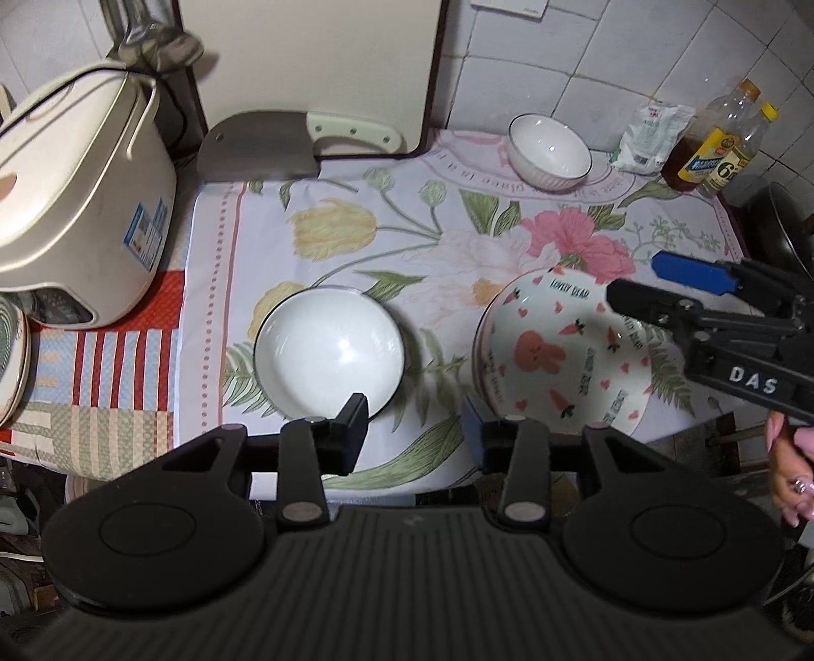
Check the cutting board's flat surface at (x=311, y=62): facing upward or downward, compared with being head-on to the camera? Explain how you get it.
Normal (right, down, forward): x=0.09, y=0.89, z=-0.44
Result: Down
